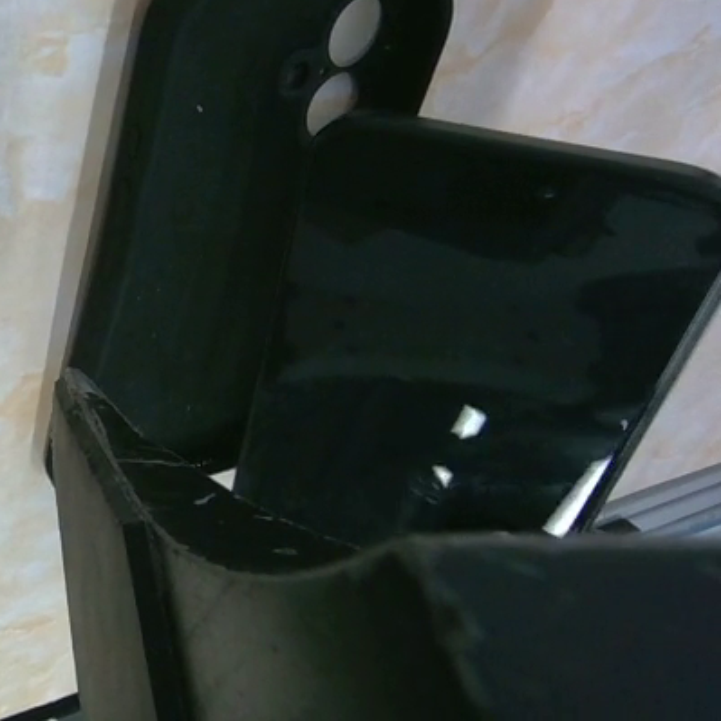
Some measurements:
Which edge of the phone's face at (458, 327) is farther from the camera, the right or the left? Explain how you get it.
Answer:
Normal (right, down, forward): [-0.30, 0.41, -0.86]
Result: The left edge
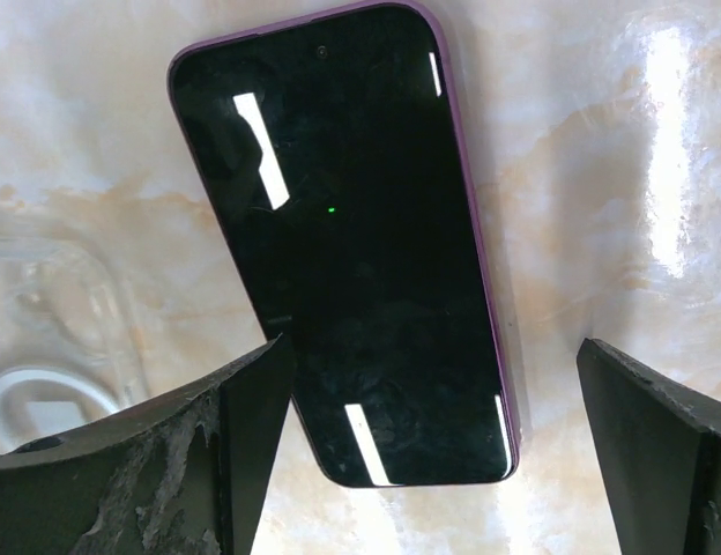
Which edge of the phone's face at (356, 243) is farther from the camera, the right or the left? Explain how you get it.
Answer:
Normal (right, down, forward): [-0.26, 0.42, -0.87]
Result: The left edge
